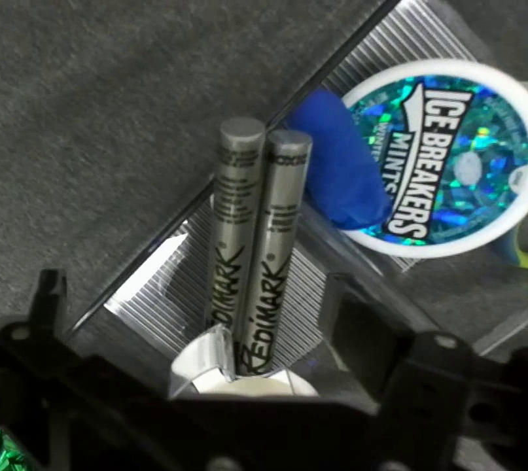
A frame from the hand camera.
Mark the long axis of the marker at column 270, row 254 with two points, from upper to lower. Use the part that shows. column 292, row 130 and column 249, row 376
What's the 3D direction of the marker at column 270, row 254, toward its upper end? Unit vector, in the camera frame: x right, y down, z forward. (0.14, -0.91, -0.38)
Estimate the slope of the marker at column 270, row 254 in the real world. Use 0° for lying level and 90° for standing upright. 5°.
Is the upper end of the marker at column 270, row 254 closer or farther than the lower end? Closer.
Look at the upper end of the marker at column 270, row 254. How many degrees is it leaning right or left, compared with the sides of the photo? 10° right.
